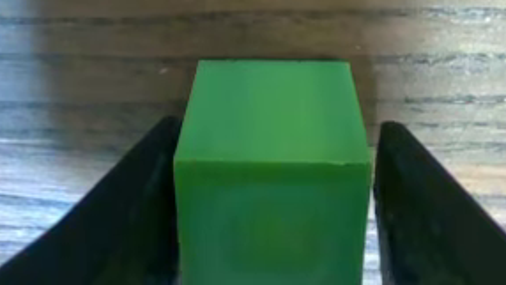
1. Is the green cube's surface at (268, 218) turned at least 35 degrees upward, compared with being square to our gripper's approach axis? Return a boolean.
false
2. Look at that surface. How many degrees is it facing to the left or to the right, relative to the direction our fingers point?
5 degrees to the right
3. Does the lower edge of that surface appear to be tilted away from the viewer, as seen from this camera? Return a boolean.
true
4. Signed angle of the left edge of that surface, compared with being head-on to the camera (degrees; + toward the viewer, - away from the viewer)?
-1
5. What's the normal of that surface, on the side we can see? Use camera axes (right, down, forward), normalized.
(-0.04, 0.54, -0.84)
